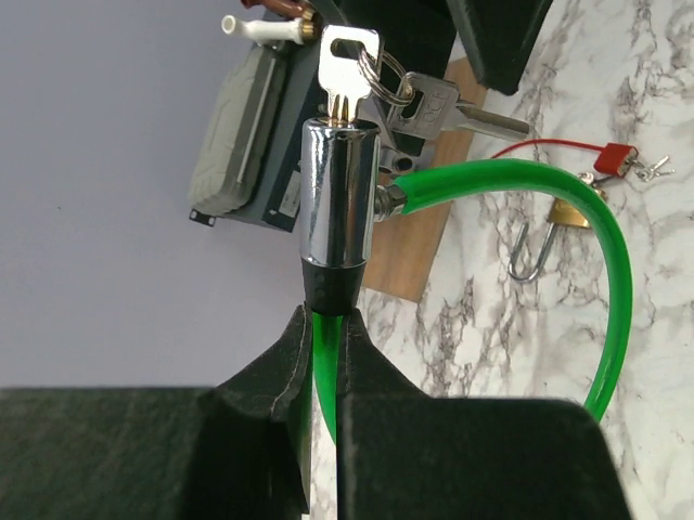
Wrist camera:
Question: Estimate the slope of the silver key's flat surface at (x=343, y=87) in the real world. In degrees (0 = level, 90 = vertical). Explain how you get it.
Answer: Normal (right, down, forward): (-0.37, 0.32, -0.87)
Up: (-0.78, -0.30, -0.55)
Result: 48°.

